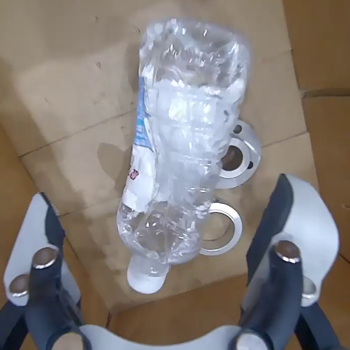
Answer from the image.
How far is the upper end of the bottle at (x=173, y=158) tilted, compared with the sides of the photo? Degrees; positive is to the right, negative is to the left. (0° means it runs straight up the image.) 10
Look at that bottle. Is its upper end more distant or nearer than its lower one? nearer
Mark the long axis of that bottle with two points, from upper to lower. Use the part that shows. (x=196, y=21) and (x=150, y=294)
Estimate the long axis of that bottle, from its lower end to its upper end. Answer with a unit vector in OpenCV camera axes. [0.16, -0.91, -0.38]
